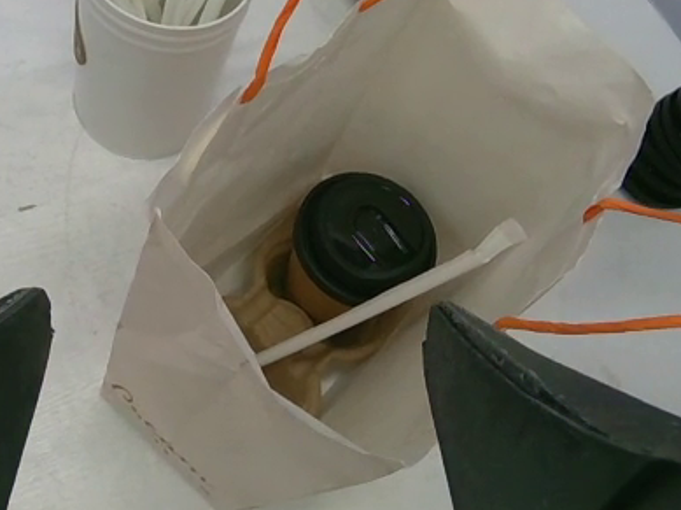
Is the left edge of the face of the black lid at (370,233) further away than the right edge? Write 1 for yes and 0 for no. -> 0
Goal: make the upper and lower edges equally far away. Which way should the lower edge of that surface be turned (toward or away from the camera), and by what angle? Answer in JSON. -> {"turn": "away", "degrees": 31}
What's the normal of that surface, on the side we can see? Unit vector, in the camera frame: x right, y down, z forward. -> x=0.24, y=-0.47, z=-0.85
